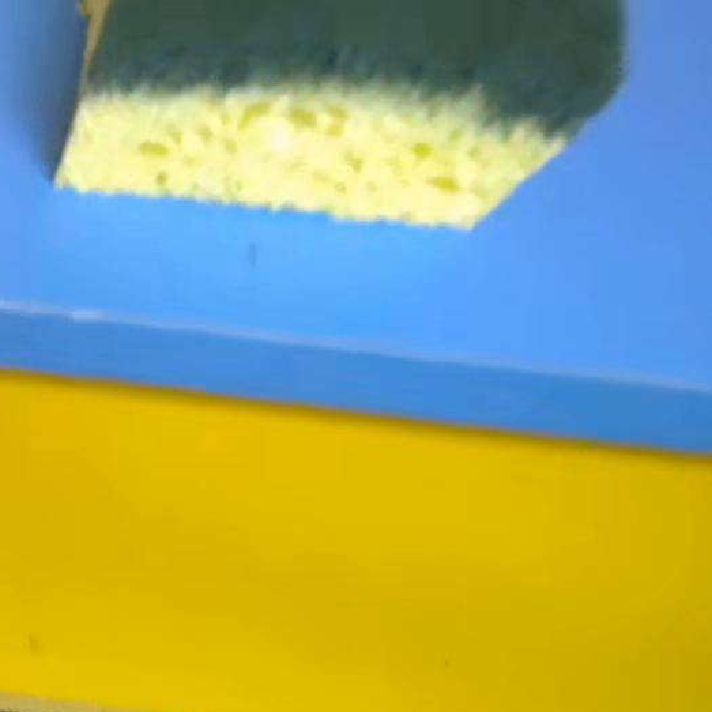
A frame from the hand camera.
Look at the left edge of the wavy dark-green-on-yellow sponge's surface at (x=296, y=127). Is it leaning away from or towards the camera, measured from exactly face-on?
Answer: Towards.
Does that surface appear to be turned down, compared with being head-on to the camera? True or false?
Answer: True.
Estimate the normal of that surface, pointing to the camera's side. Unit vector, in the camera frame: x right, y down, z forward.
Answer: [0.15, 0.79, -0.60]
